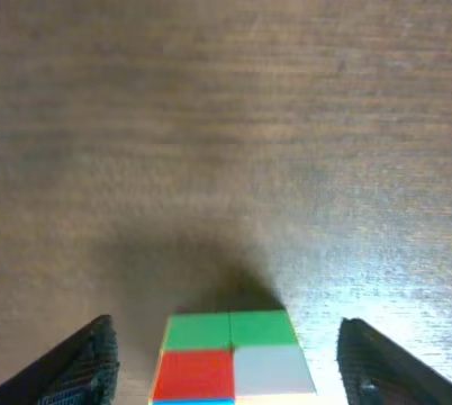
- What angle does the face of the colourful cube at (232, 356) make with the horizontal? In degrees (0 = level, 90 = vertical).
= 88°
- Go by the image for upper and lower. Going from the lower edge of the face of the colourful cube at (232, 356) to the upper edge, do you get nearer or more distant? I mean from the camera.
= more distant
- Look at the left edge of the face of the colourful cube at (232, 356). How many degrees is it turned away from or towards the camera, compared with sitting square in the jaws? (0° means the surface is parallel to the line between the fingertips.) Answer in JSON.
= {"direction": "away", "degrees": 1}
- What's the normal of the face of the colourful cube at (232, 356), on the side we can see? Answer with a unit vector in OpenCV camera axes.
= x=-0.01, y=-0.98, z=-0.19
